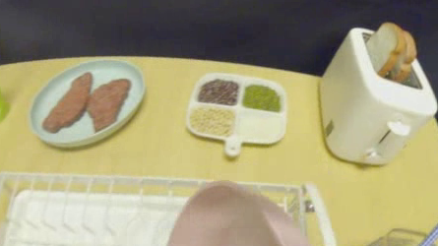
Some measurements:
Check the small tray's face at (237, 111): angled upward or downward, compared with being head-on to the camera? up
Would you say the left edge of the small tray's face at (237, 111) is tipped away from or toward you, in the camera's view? toward
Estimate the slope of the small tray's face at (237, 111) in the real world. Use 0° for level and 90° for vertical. 3 degrees
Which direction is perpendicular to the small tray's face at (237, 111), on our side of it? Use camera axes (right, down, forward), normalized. (0.10, -0.65, -0.75)
